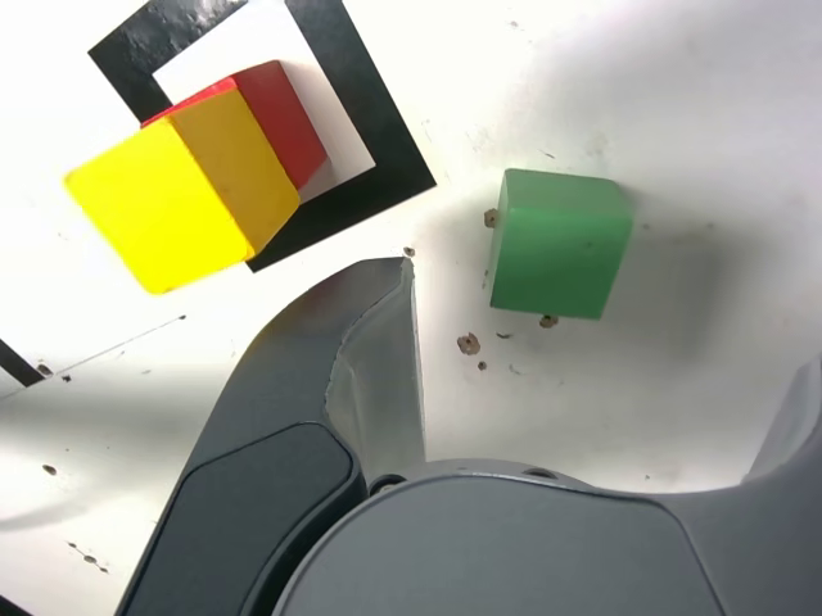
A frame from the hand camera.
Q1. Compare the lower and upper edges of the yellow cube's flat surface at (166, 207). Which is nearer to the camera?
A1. Upper

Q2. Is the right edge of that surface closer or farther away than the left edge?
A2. Closer

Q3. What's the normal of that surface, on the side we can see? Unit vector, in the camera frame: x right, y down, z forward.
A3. x=-0.12, y=0.52, z=-0.84

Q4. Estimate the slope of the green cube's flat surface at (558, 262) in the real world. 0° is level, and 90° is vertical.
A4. 1 deg

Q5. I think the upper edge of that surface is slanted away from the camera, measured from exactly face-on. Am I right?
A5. No

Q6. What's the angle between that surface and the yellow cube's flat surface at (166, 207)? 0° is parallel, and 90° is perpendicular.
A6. 2 deg

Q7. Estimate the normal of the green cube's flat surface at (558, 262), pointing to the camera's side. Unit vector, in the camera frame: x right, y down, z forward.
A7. x=-0.15, y=0.53, z=-0.83

